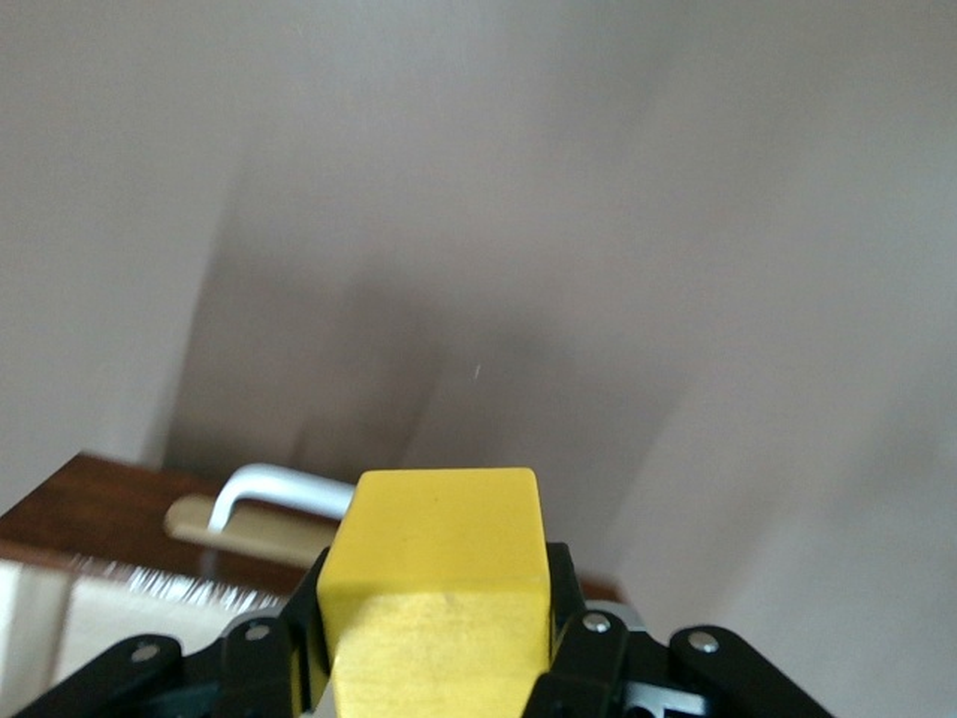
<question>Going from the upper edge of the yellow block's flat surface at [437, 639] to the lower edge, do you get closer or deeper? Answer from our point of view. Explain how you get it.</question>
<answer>Normal (right, down, forward): x=-0.01, y=0.28, z=-0.96
Result: Deeper</answer>
